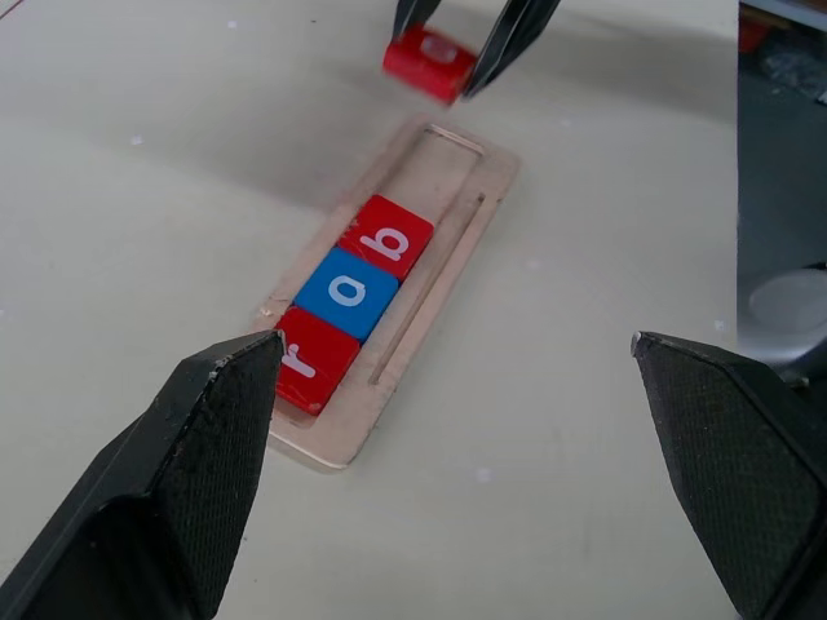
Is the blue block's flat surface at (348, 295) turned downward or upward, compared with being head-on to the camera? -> up
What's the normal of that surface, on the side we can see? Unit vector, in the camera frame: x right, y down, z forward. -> (0.15, -0.41, -0.90)
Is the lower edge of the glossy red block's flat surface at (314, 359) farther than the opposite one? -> no
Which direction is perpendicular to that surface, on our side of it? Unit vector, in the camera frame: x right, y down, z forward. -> (0.15, -0.42, -0.89)
